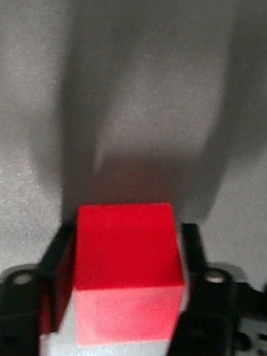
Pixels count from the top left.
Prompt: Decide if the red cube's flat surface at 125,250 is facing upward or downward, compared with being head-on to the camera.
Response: upward

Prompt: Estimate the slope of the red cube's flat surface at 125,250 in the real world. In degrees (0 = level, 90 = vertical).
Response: 88°

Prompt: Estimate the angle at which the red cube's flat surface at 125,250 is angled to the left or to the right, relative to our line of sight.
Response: to the right by 2°

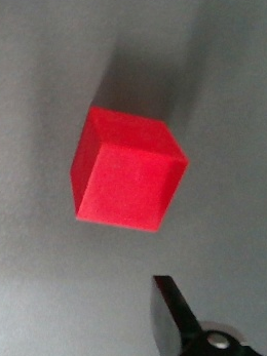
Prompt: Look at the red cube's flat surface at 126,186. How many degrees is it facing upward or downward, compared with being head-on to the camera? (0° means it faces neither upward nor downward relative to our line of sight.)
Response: downward by 35°

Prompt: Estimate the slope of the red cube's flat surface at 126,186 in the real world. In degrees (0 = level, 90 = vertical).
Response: 1°

